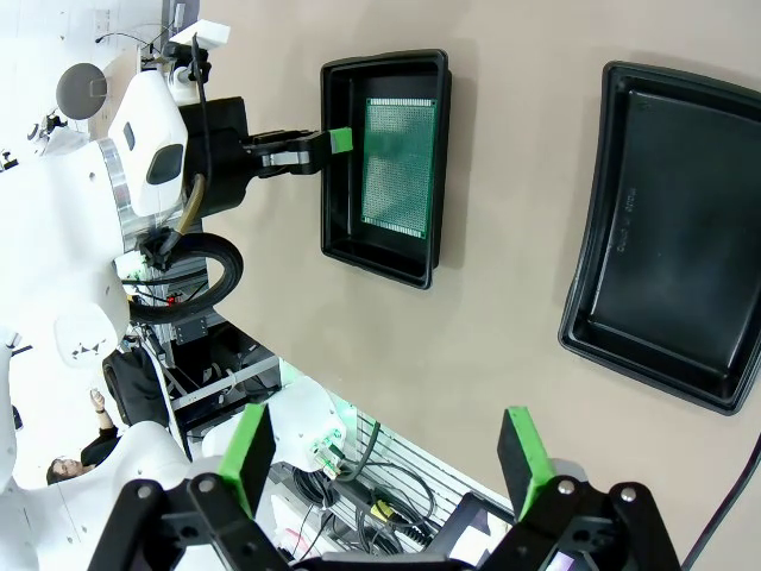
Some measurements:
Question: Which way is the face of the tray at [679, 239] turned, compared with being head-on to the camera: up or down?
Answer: down

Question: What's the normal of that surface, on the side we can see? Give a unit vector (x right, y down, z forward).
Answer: x=-0.66, y=0.25, z=-0.71

